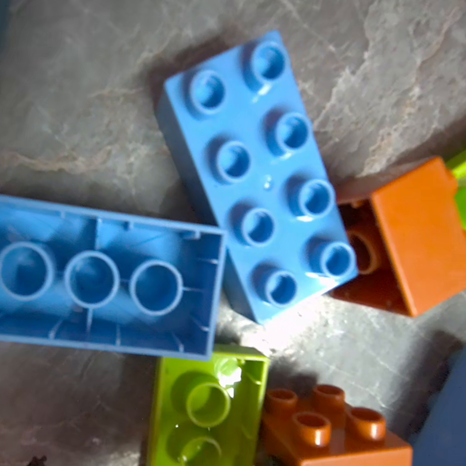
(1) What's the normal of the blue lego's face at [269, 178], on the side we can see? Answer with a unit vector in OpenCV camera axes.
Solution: (0.31, -0.03, -0.95)
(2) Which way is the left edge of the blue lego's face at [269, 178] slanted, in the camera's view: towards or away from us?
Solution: Towards us.
